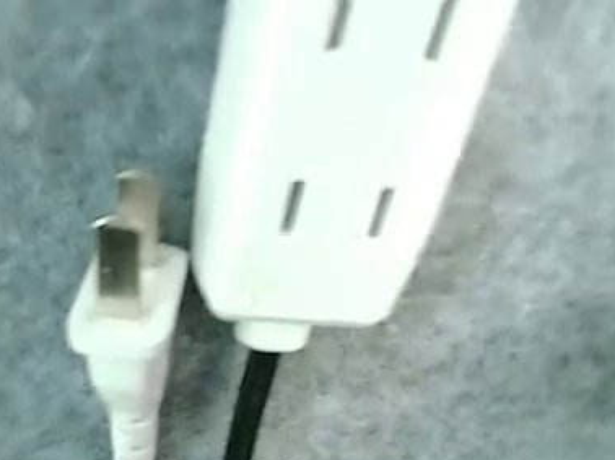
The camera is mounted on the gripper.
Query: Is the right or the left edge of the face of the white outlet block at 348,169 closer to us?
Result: left
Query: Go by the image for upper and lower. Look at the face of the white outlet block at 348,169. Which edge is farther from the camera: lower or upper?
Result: lower
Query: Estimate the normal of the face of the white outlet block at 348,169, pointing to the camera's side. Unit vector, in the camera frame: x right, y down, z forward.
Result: [0.20, 0.40, -0.89]
